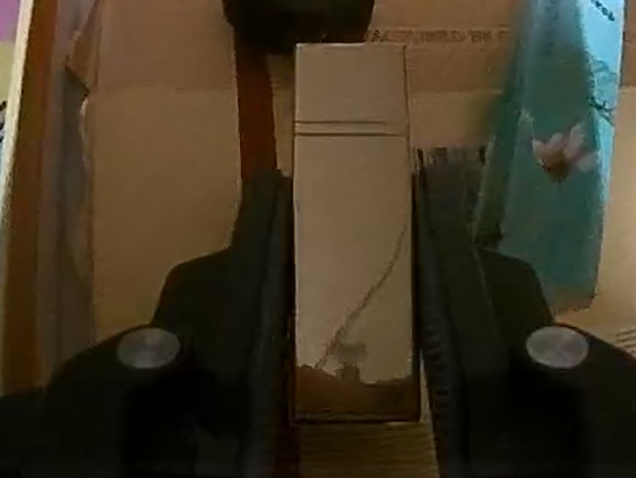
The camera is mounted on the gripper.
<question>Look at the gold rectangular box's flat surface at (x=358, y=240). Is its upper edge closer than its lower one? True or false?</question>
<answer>false</answer>
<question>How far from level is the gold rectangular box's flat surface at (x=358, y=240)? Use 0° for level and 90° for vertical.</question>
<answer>9 degrees</answer>
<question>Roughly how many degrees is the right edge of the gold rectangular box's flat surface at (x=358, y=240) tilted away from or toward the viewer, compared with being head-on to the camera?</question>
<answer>5 degrees away</answer>
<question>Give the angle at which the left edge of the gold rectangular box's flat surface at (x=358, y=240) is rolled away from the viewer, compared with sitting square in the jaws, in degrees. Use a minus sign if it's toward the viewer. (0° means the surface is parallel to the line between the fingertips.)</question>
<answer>-3</answer>
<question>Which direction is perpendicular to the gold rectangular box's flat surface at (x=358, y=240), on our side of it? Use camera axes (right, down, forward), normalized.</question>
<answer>[0.03, -0.26, -0.97]</answer>
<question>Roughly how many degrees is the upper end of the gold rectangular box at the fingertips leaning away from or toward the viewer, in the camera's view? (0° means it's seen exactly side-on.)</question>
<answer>16 degrees away</answer>
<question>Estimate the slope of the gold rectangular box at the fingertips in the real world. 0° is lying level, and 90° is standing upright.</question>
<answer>6 degrees</answer>
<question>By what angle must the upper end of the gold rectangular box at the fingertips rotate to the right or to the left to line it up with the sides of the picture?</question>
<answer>turn it 2 degrees right</answer>
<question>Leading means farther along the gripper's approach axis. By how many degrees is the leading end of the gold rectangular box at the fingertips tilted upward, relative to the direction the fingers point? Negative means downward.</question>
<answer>42</answer>
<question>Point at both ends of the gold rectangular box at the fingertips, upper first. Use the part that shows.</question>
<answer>(x=343, y=45) and (x=359, y=421)</answer>
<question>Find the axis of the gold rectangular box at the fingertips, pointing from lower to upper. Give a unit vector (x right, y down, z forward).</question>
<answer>[-0.02, -0.97, 0.26]</answer>
